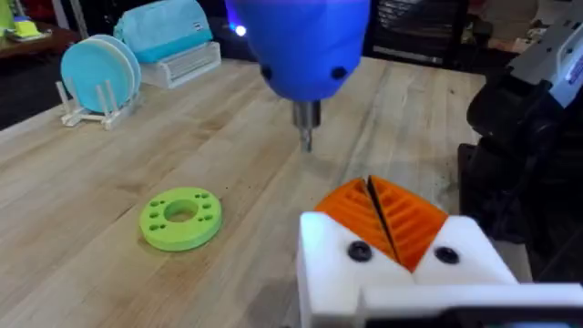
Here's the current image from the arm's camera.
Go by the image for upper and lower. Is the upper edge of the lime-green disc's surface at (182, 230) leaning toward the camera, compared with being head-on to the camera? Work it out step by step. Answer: Normal (right, down, forward): x=0.05, y=-0.80, z=-0.59
Result: No.
